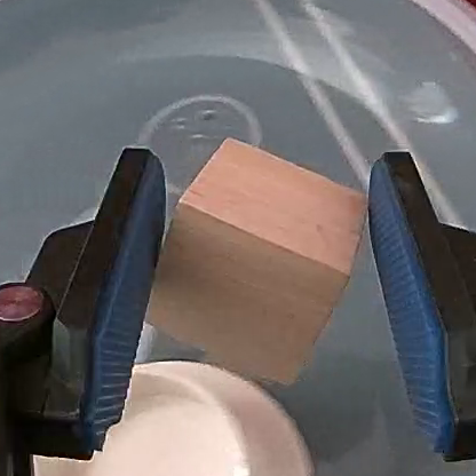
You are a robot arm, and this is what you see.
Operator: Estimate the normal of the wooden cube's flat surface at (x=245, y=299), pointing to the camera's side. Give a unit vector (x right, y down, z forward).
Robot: [-0.34, 0.46, -0.82]
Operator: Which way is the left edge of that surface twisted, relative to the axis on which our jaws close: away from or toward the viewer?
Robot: away
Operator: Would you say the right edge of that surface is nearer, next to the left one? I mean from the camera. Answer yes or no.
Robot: yes
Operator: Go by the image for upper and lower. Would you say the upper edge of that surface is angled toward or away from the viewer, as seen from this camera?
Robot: toward
